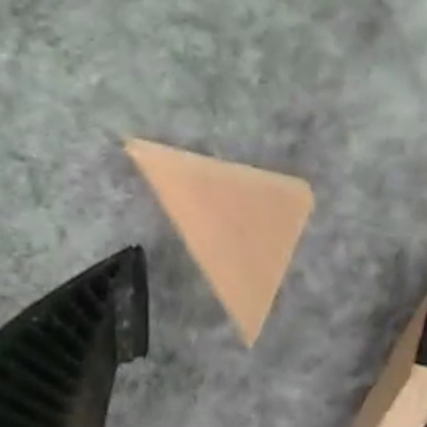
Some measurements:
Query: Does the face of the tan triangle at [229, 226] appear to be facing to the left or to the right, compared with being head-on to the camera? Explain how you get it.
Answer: Normal (right, down, forward): x=0.17, y=0.47, z=-0.87
Result: right
